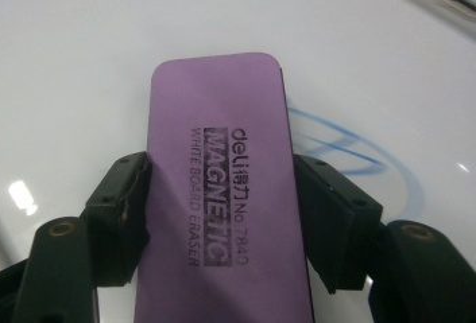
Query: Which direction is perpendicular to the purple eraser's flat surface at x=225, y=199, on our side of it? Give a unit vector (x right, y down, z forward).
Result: (0.04, -0.32, -0.95)
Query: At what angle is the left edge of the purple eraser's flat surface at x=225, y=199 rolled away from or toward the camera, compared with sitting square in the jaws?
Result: 7 deg away
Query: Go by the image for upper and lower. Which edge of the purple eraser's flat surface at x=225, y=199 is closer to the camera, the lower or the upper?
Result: Lower
